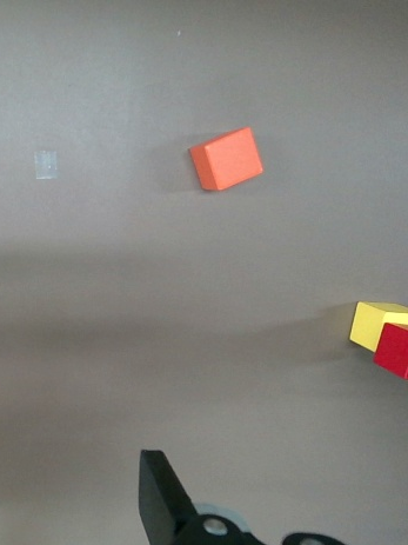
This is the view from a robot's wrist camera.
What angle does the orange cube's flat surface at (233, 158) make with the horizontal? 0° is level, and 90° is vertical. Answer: 1 degree
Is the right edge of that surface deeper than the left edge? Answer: yes
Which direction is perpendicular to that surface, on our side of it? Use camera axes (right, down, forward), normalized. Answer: [0.35, 0.23, -0.91]
